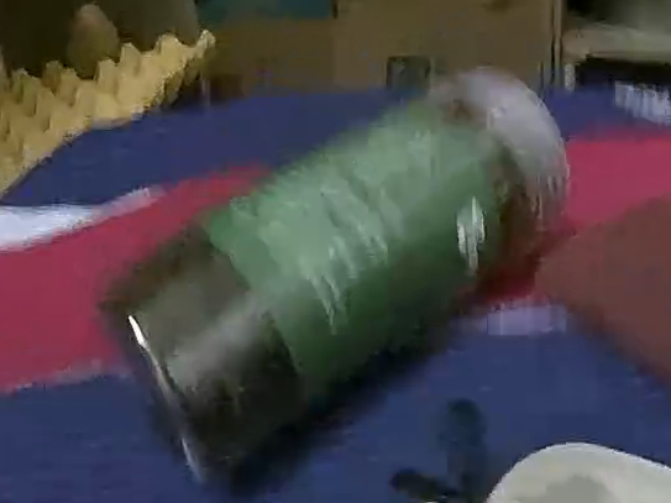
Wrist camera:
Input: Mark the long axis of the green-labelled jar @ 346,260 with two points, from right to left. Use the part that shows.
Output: 557,127 and 150,413
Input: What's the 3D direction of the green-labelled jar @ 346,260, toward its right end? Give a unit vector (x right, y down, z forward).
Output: (0.74, -0.50, 0.45)
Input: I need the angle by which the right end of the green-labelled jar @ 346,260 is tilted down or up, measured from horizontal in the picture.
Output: up by 35 deg
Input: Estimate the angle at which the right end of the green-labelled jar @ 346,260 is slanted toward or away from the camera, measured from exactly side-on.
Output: away from the camera by 30 deg
